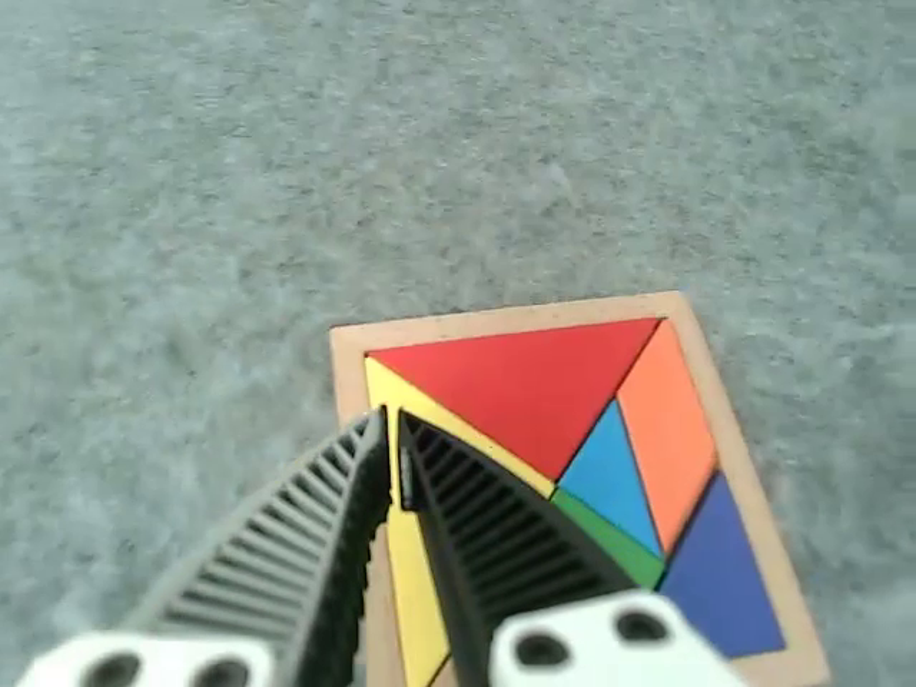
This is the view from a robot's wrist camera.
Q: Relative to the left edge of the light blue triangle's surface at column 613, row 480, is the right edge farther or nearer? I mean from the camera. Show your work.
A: Normal (right, down, forward): [0.08, -0.46, -0.88]
Result: farther
